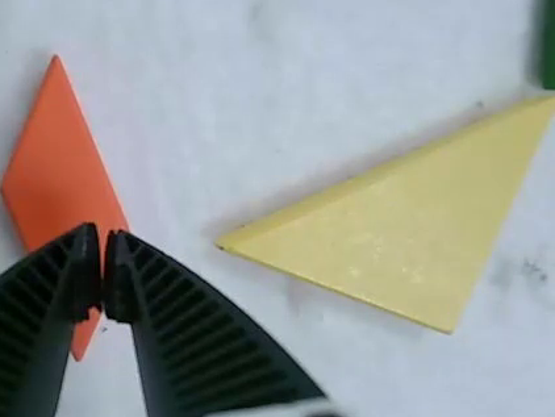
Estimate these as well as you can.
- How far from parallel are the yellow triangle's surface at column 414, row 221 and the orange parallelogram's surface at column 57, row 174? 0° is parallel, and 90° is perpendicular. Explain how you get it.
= Normal (right, down, forward): x=0.33, y=0.17, z=-0.93
Other normal: x=0.30, y=0.19, z=-0.94
Result: 2 degrees
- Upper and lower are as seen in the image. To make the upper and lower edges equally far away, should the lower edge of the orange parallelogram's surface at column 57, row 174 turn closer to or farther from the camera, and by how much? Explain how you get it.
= Normal (right, down, forward): x=0.30, y=0.19, z=-0.94
Result: Turn it closer to the camera by 8 degrees
